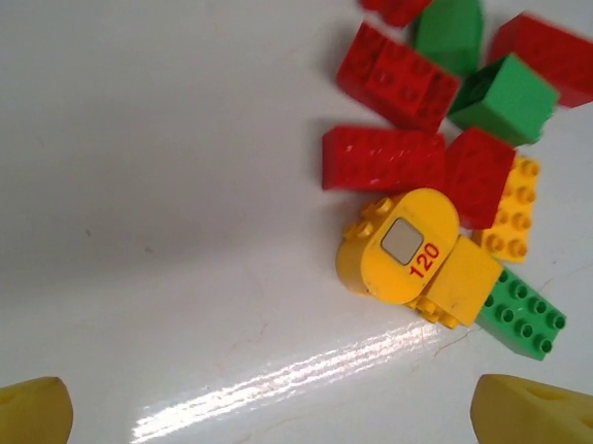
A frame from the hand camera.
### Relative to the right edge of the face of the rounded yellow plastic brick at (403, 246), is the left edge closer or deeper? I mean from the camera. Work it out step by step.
Normal (right, down, forward): x=0.28, y=-0.05, z=-0.96
Result: Closer

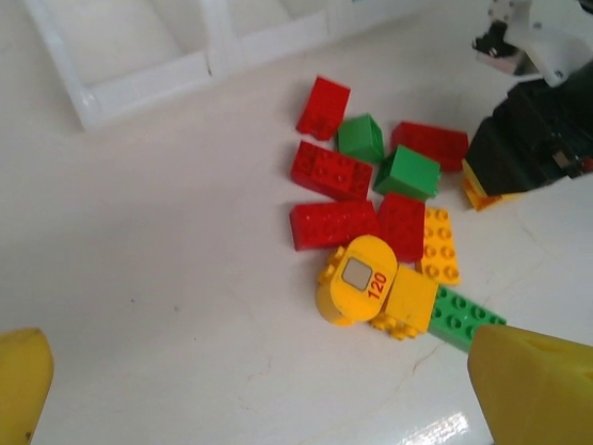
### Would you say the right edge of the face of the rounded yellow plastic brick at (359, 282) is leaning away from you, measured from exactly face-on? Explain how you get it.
Normal (right, down, forward): x=0.26, y=-0.34, z=-0.90
Result: Yes

